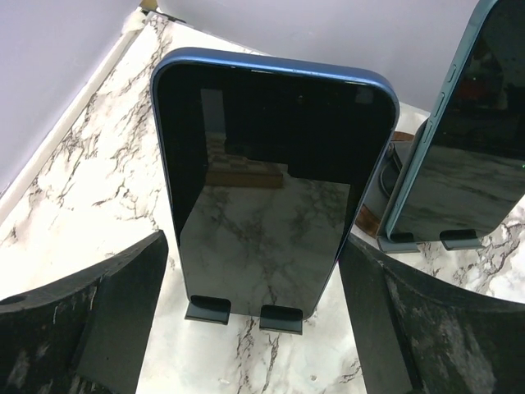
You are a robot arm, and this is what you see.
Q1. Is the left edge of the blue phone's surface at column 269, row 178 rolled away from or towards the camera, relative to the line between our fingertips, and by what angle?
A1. away from the camera by 6°

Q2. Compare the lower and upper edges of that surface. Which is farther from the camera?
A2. the lower edge

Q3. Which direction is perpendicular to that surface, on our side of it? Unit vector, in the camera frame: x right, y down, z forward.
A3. (-0.10, 0.72, -0.69)

